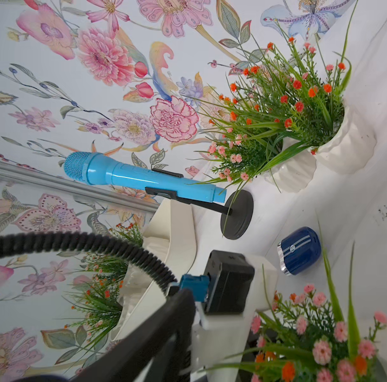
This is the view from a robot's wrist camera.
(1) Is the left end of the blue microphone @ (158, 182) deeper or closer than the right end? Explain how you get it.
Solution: Ends: left (64, 162); right (225, 196)
Axis, right to left (right, down, forward): x=-0.97, y=-0.22, z=0.11
Result: Deeper
